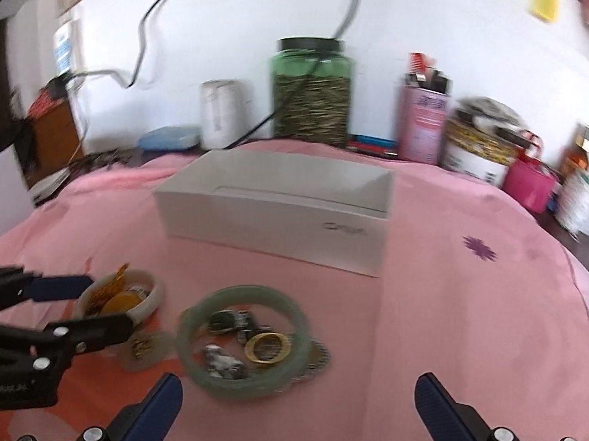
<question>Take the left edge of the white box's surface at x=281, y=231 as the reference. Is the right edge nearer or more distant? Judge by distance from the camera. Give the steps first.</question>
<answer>Normal (right, down, forward): x=-0.32, y=0.50, z=-0.80
Result: nearer</answer>
